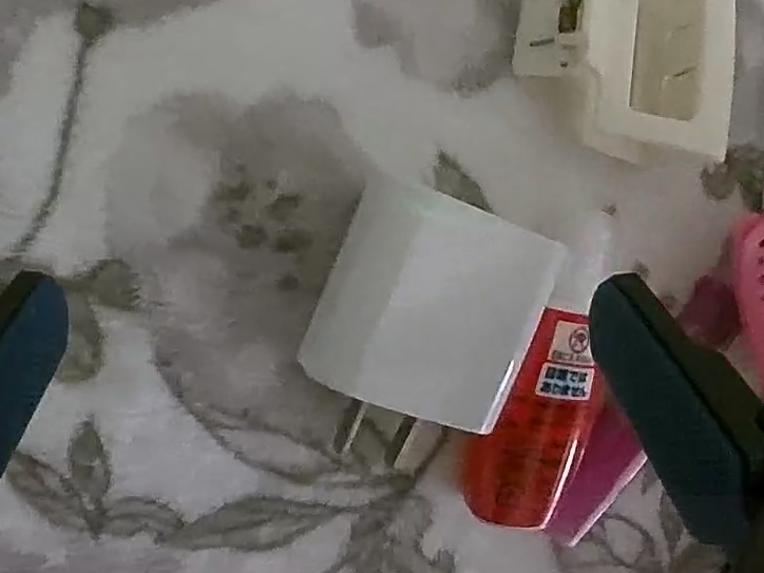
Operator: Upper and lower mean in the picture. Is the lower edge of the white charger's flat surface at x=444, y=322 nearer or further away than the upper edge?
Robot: Further away.
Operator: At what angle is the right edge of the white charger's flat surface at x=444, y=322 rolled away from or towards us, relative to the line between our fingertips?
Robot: 10° away from us.
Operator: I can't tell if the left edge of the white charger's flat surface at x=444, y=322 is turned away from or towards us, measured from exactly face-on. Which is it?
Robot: Towards us.
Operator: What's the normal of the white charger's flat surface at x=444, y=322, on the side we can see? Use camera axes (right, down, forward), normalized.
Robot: (0.27, 0.17, -0.95)
